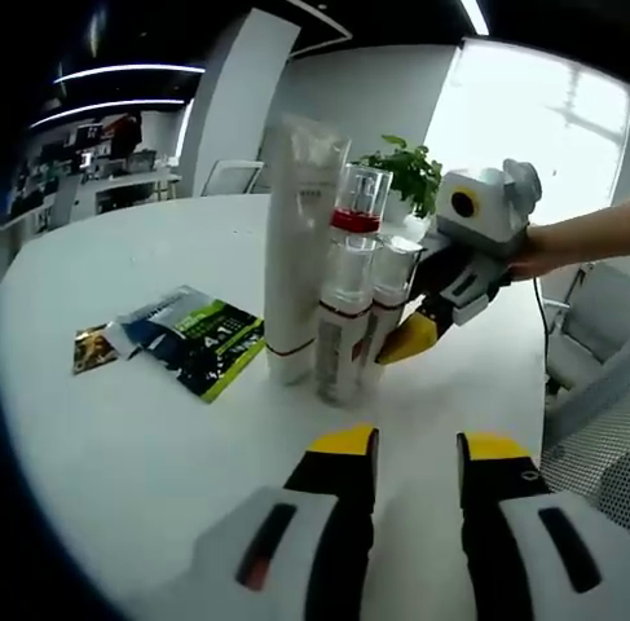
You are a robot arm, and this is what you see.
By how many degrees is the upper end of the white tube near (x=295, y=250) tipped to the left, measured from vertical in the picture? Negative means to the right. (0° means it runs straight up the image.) -6
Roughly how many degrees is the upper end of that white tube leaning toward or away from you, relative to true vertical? away from me by 4 degrees
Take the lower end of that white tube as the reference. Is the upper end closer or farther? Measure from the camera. closer
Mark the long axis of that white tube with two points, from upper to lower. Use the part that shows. (x=318, y=119) and (x=292, y=383)
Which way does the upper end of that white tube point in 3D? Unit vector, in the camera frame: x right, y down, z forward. [0.06, -0.89, -0.45]
